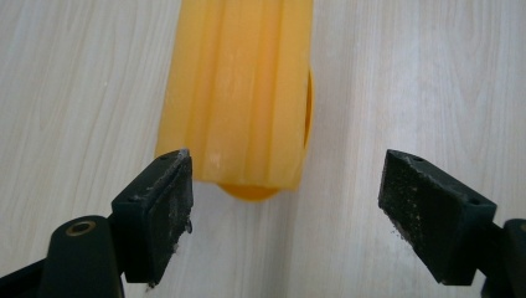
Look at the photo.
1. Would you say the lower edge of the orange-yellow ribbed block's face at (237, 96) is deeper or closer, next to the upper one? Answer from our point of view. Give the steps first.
Normal (right, down, forward): x=-0.10, y=-0.20, z=-0.97
Result: closer
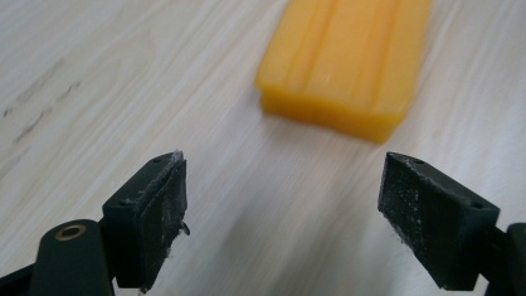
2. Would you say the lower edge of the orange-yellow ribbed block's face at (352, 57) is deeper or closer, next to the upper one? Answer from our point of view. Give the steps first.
Normal (right, down, forward): x=-0.07, y=-0.33, z=-0.94
Result: closer
